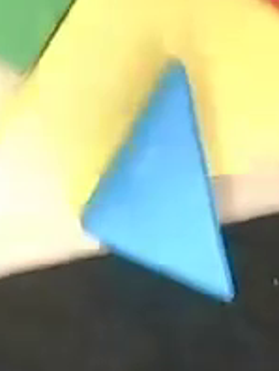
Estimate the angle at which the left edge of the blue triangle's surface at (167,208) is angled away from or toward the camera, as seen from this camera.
Away by 4 degrees.
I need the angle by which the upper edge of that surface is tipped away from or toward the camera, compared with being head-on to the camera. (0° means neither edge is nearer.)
Toward by 17 degrees.
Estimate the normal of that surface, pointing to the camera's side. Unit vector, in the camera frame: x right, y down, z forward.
[-0.10, 0.27, -0.96]
